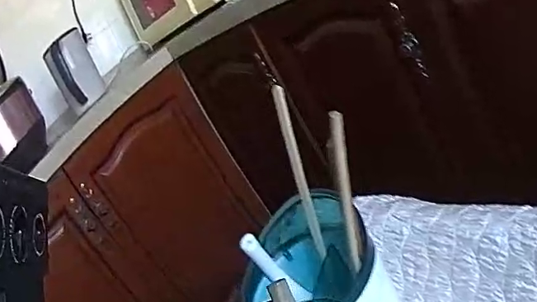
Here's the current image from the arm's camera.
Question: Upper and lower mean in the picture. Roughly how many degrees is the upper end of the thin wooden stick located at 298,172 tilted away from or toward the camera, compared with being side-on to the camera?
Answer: Toward by 5 deg.

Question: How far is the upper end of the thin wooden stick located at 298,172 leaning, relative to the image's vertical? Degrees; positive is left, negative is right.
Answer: 15

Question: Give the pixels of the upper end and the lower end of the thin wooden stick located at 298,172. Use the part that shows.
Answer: 276,82 and 325,259

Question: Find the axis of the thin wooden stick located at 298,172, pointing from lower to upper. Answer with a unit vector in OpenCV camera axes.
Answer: [-0.28, -0.96, -0.03]

